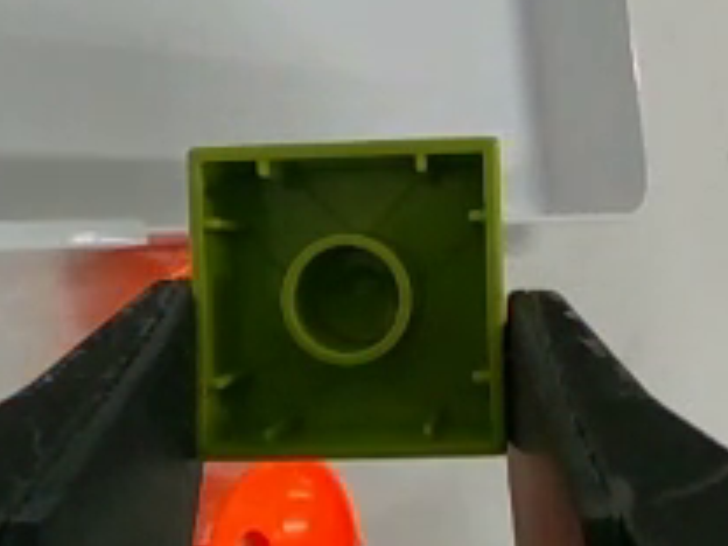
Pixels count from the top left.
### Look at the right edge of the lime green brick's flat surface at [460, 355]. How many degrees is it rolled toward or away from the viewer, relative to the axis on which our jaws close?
5° toward.

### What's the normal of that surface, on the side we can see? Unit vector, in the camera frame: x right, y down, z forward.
[-0.15, -0.04, -0.99]

